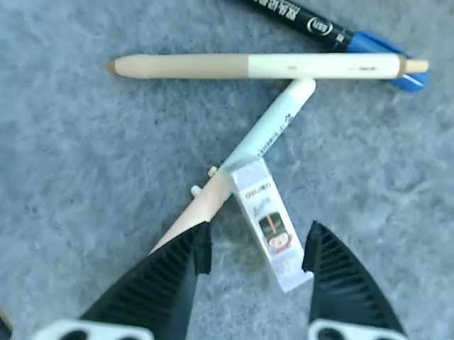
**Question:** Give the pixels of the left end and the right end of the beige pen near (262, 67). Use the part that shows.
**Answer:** (107, 67) and (428, 66)

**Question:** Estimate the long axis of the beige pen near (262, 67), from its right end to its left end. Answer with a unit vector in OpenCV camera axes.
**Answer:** [-0.99, -0.03, 0.14]

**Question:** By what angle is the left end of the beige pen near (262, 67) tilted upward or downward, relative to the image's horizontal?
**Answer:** 0°

